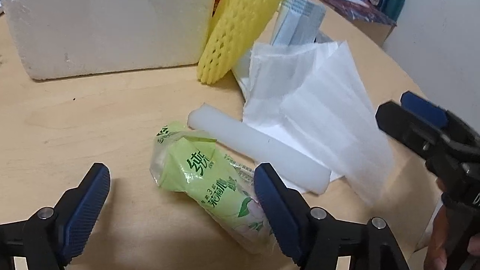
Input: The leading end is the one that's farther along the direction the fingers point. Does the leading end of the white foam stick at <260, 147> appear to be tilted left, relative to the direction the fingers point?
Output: yep
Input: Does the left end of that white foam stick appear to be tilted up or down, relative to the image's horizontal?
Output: up
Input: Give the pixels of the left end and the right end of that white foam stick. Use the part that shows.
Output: <191, 109> and <328, 184>
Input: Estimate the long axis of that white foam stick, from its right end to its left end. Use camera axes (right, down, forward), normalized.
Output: (-0.88, -0.48, 0.05)
